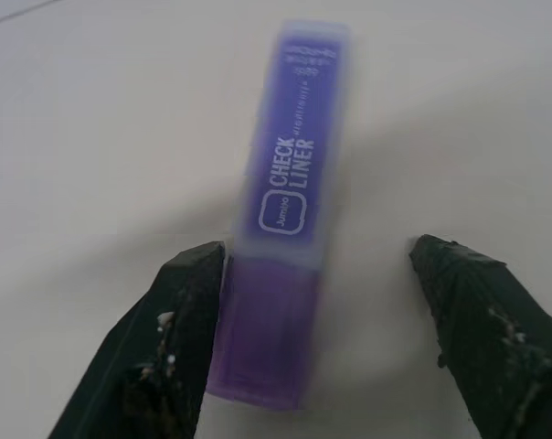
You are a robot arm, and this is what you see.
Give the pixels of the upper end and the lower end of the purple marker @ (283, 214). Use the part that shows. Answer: (312, 20) and (256, 405)
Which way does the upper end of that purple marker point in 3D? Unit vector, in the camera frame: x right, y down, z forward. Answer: [0.14, -0.96, 0.23]
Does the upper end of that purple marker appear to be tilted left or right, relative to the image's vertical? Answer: Right
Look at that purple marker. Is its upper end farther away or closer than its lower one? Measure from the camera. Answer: Farther away
